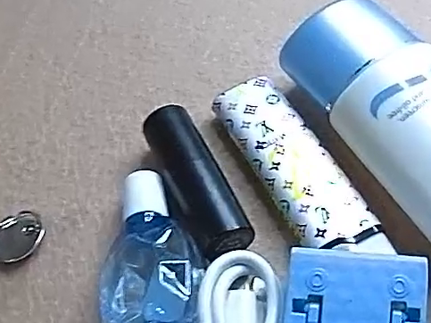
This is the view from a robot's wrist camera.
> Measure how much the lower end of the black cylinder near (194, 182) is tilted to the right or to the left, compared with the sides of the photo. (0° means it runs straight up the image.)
To the right by 26°
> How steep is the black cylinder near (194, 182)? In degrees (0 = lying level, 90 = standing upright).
3°
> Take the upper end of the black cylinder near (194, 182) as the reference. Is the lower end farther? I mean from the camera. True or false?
False
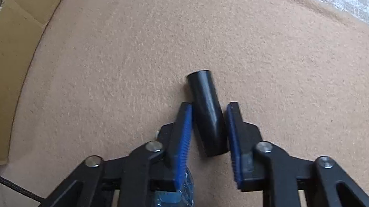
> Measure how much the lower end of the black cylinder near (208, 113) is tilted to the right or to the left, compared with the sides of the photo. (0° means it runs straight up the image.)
To the right by 13°
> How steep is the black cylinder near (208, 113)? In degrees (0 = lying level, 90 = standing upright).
5°
